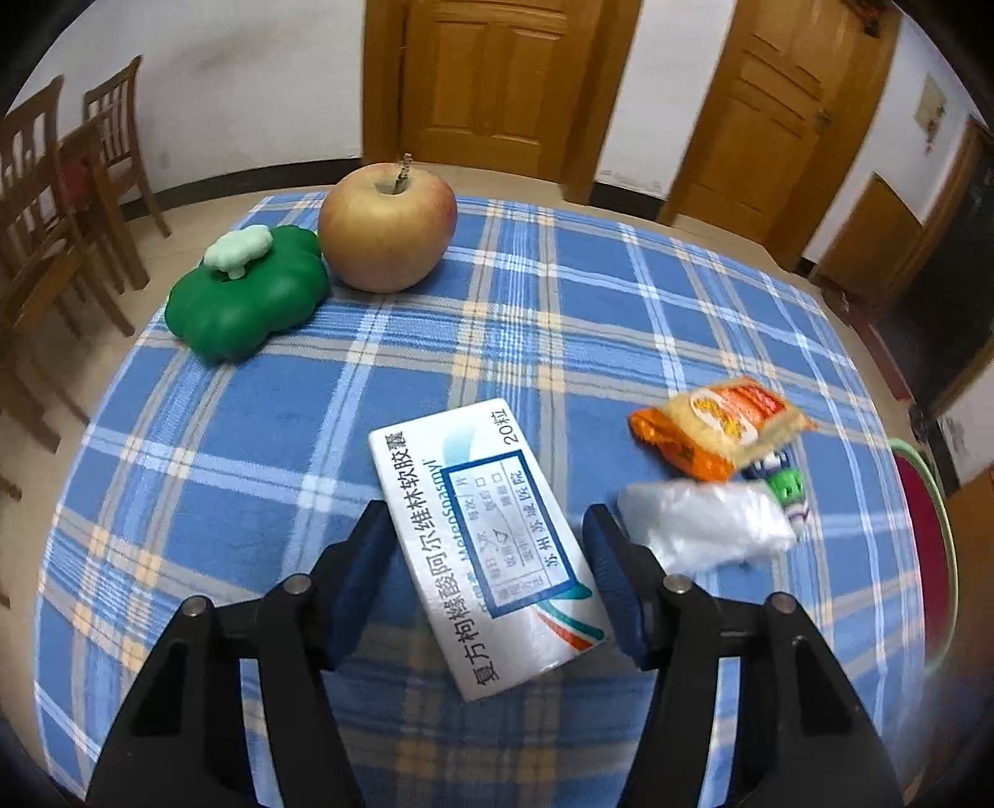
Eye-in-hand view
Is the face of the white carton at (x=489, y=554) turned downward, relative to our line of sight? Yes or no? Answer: no
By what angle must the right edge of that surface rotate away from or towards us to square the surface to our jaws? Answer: turn it 7 degrees towards us
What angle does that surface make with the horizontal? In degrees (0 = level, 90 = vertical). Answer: 1 degree
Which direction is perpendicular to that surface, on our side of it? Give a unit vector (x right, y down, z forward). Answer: x=0.14, y=-0.57, z=-0.81
